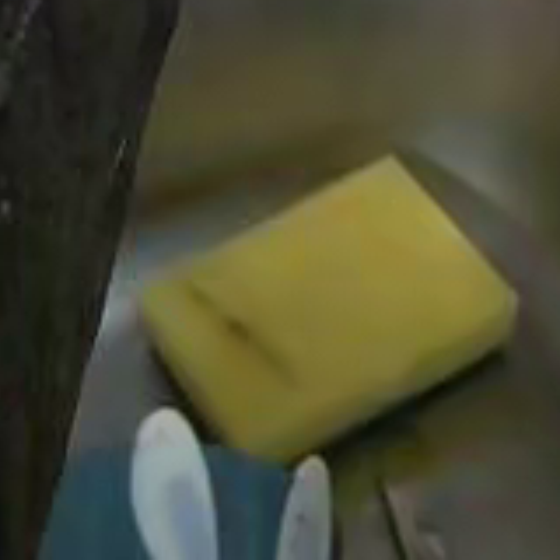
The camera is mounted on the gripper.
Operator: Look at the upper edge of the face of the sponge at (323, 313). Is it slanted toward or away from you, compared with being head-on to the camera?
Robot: Away.
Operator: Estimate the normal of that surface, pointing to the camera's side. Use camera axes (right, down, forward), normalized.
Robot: x=0.01, y=-0.53, z=-0.85
